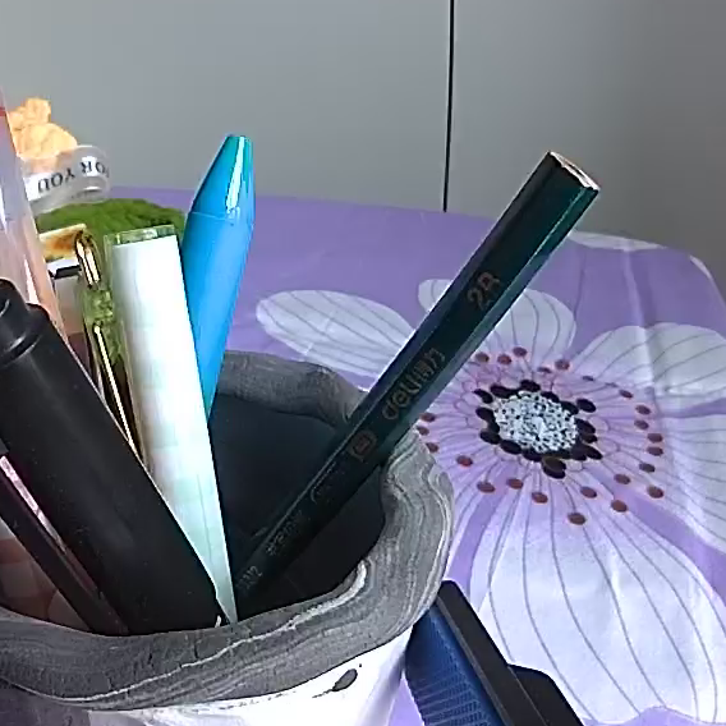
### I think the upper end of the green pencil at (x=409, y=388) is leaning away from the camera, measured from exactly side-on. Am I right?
nope

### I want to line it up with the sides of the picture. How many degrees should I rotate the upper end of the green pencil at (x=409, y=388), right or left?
turn it left by 38°

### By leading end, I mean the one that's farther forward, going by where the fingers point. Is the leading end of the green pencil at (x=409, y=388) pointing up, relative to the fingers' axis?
nope

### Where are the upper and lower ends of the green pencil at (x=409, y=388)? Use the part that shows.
(x=575, y=165) and (x=230, y=603)

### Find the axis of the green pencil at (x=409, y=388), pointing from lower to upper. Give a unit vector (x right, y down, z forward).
x=0.54, y=-0.73, z=-0.42

